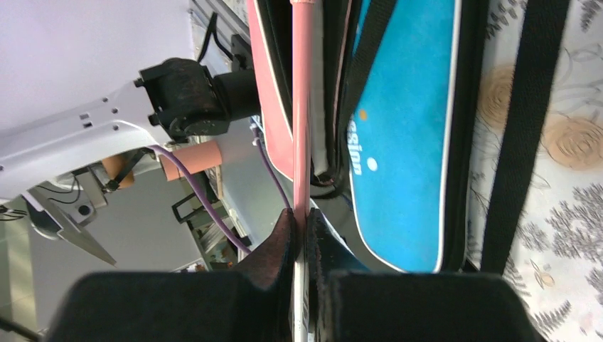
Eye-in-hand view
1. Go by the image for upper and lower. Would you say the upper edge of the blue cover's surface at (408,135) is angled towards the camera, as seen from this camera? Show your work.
Normal (right, down, forward): x=-0.80, y=0.31, z=-0.51
Result: yes
